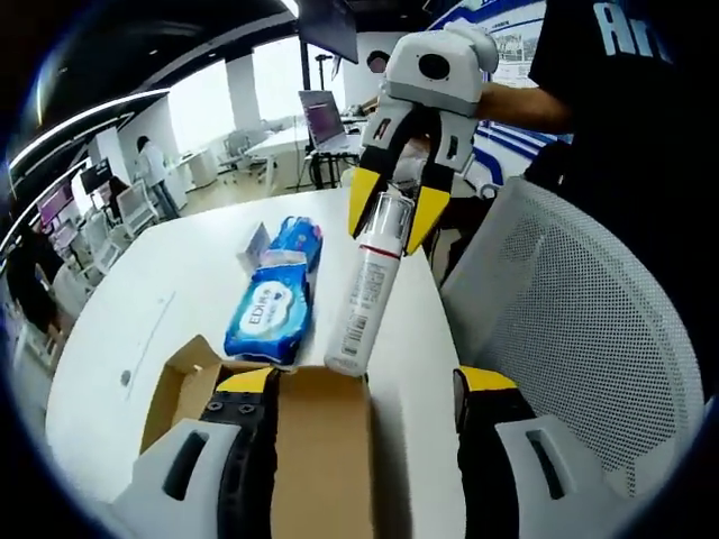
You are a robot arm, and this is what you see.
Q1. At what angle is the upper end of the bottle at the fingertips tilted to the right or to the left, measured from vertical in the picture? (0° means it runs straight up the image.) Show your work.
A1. Ends: upper (399, 195); lower (340, 372)
Result: 18° right

